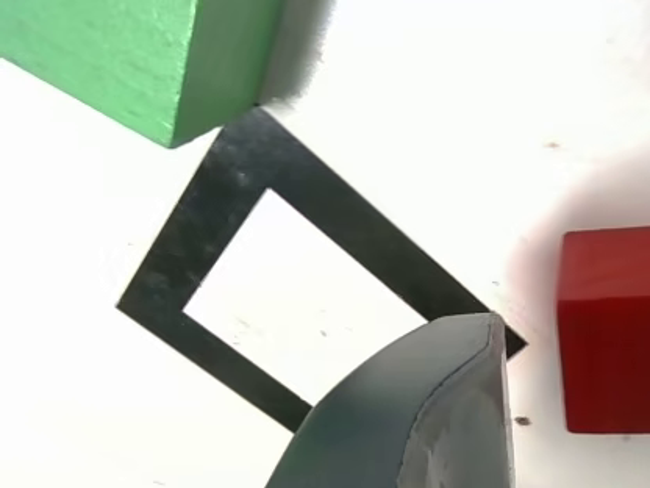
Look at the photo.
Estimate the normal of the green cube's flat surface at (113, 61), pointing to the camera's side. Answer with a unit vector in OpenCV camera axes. [-0.36, 0.43, -0.83]
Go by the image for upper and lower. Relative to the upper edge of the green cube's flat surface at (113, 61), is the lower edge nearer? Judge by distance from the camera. No
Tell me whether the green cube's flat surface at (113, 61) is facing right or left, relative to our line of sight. Left
